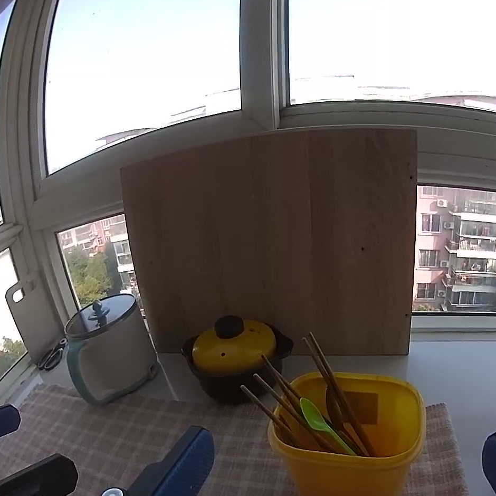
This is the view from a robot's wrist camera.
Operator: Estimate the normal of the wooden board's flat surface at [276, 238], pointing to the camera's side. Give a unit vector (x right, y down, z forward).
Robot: [-0.31, 0.23, -0.92]
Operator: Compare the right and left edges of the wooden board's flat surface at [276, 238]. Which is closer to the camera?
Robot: right
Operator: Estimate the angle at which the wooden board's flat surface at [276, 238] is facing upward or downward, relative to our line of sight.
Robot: down by 12 degrees
